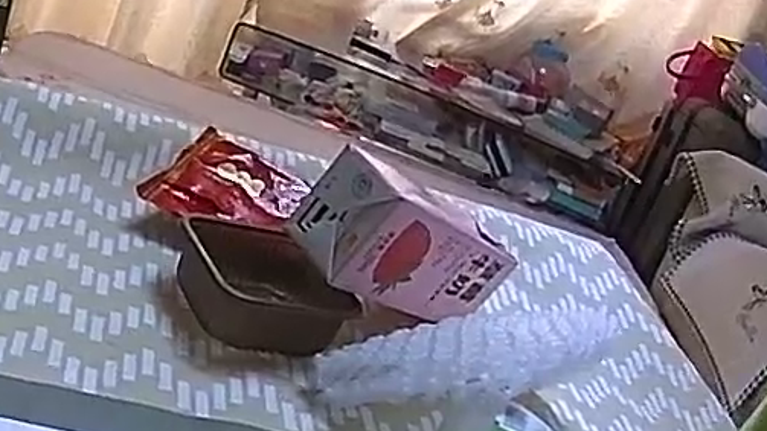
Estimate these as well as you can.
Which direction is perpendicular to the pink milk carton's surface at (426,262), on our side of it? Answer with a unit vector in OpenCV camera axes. (0.61, 0.53, -0.59)
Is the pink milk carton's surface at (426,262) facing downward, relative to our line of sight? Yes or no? yes
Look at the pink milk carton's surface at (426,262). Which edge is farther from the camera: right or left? right
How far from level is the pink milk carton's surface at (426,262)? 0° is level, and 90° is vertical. 89 degrees
